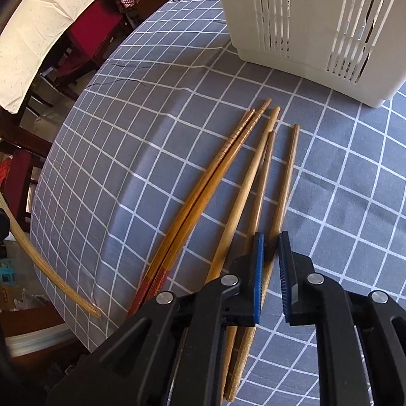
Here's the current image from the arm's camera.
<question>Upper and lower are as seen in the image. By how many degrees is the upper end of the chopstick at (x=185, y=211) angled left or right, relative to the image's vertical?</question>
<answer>Right by 31 degrees.</answer>
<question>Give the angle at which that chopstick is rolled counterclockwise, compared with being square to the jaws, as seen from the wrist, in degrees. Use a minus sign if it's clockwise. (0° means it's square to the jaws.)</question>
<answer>-34</answer>
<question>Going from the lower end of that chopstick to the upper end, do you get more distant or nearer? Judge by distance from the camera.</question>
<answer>Nearer.</answer>
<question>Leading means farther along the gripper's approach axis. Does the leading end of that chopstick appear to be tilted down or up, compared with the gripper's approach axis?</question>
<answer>Up.</answer>
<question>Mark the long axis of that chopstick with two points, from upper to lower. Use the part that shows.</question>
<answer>(x=253, y=109) and (x=130, y=318)</answer>
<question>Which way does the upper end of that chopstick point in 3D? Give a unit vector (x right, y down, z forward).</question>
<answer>(0.53, -0.84, -0.07)</answer>
